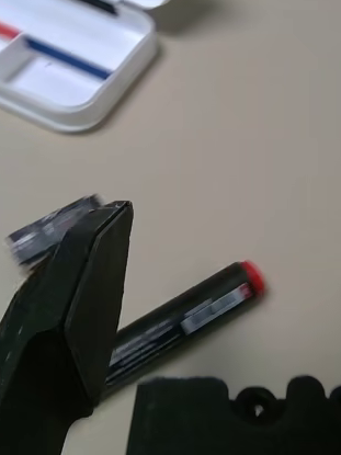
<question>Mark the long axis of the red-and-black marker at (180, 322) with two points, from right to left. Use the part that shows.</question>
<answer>(259, 271) and (93, 378)</answer>
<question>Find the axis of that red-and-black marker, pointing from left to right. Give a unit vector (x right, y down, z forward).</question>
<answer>(0.86, -0.48, 0.18)</answer>
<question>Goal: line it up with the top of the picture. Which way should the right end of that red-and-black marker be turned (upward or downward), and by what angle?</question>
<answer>turn it downward by 33°</answer>
